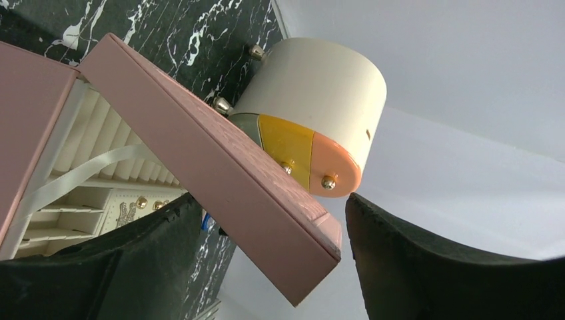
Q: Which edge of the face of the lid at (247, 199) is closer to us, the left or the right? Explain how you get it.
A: Normal (right, down, forward): [-0.20, -0.10, -0.97]
Result: The right edge.
